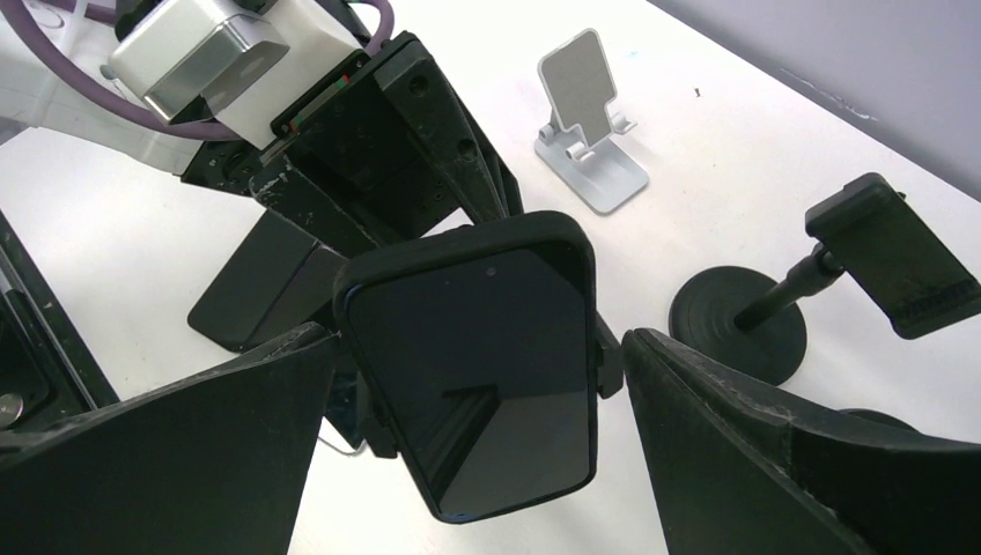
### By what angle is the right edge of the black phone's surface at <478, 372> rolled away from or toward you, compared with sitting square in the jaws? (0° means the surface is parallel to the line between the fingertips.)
away from me by 11°

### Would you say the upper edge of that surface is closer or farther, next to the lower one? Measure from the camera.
closer

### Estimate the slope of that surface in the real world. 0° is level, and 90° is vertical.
59°

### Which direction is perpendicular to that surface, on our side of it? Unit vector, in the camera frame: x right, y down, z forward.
(0.19, 0.58, -0.79)

